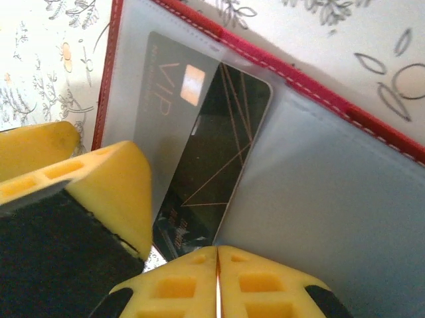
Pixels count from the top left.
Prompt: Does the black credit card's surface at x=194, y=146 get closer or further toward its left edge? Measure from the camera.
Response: Further

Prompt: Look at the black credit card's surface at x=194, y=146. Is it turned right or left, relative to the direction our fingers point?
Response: Left

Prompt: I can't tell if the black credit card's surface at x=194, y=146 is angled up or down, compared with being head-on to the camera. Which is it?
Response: Down

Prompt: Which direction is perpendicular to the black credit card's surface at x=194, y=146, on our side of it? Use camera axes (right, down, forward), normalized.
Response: x=-0.68, y=0.19, z=-0.71

